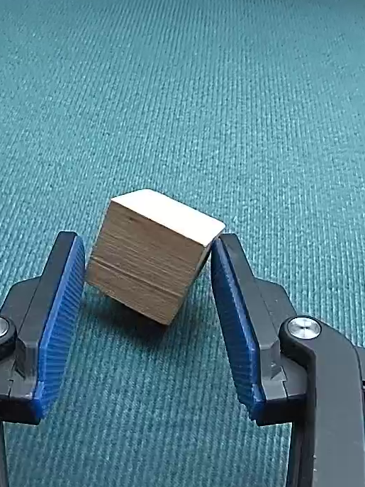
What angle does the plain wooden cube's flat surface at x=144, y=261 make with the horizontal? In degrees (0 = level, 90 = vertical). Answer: 50°
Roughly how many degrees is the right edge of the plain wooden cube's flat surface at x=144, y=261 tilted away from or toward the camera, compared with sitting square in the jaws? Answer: 23° toward
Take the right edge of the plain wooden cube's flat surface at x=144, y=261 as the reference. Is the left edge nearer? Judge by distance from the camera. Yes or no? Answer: no
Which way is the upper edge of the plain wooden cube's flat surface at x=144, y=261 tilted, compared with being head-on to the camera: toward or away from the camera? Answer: toward
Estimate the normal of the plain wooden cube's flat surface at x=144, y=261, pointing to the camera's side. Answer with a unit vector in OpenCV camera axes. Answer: x=-0.29, y=0.29, z=-0.91
